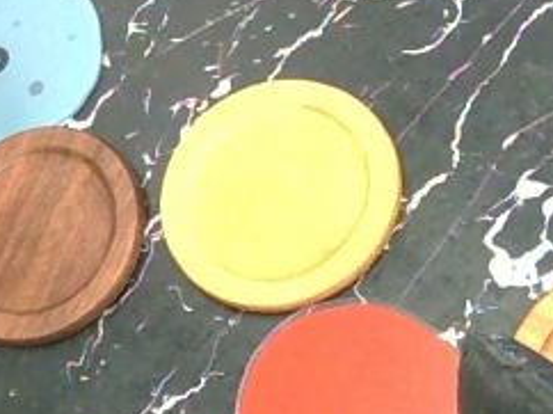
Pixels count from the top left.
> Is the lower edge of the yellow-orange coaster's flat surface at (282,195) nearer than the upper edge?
yes
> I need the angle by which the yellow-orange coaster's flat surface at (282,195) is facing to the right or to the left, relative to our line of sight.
15 degrees left
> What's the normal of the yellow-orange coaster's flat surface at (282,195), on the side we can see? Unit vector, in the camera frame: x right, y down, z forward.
(-0.24, -0.36, -0.90)
